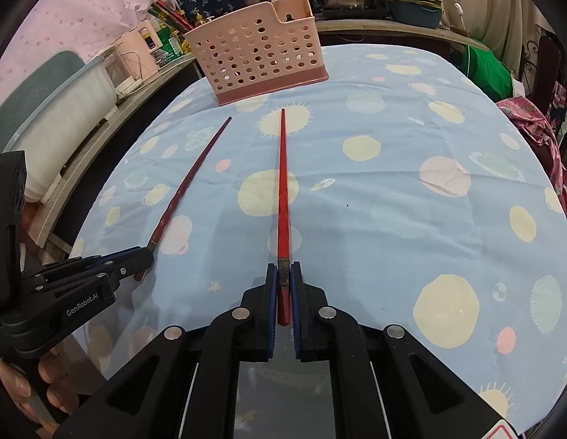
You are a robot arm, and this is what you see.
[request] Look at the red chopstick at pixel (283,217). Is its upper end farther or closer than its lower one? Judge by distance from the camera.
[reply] Farther.
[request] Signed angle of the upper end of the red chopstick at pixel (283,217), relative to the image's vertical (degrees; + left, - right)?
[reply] 0
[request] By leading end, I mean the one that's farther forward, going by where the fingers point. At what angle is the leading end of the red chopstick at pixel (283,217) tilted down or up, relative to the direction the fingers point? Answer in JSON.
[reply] {"direction": "up", "degrees": 36}
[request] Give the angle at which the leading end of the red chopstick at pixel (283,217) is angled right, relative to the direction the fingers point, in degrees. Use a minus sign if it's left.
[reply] -1
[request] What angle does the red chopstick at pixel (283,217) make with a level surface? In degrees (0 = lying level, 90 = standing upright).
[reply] 5°.
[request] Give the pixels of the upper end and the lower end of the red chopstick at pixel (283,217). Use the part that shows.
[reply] (282,108) and (284,326)
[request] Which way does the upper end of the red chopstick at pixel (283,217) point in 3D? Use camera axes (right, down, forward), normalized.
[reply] (-0.01, -0.79, 0.61)
